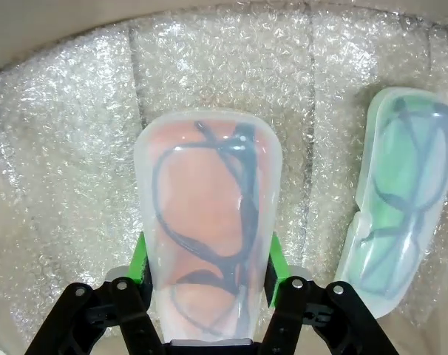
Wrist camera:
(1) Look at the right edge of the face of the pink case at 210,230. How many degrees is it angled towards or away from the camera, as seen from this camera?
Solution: Towards by 3°.
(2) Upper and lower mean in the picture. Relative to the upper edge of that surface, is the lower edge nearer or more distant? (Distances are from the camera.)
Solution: More distant.
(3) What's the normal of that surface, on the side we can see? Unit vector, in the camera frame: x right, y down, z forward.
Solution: x=0.00, y=0.27, z=-0.96
